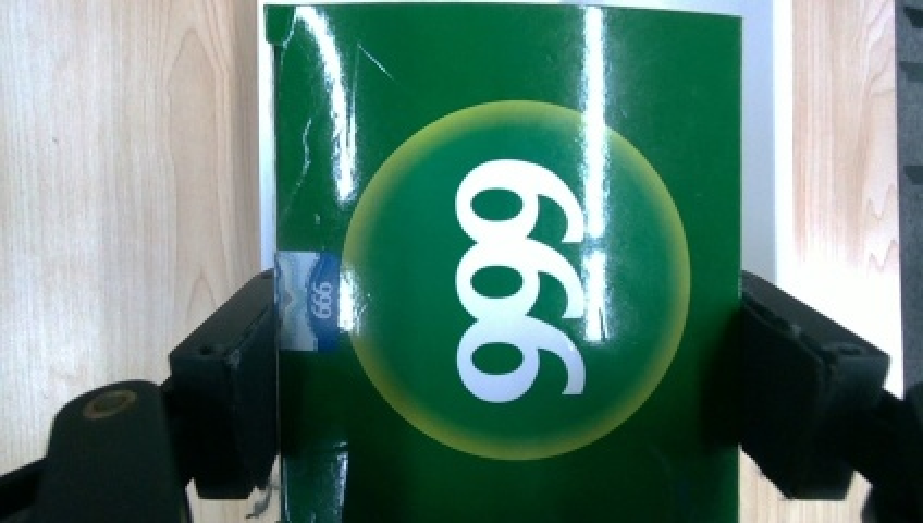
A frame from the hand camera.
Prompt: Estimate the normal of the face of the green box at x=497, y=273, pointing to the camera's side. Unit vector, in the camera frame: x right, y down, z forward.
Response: (0.04, 0.04, -1.00)

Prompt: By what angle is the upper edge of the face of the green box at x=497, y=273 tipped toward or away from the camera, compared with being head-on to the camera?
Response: 4 degrees toward.

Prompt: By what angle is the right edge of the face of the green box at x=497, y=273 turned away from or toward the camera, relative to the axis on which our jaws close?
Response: 2 degrees away.

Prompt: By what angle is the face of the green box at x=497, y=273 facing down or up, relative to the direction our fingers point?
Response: 16 degrees up.

